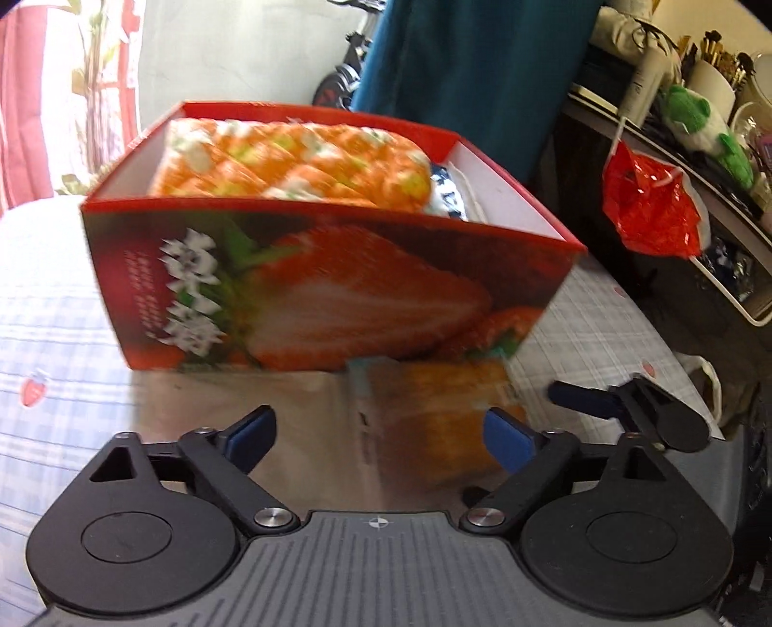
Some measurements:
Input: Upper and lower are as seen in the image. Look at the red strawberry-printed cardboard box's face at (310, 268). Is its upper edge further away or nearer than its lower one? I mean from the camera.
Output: nearer
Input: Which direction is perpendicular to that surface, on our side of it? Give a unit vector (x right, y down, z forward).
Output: [0.23, 0.70, -0.68]
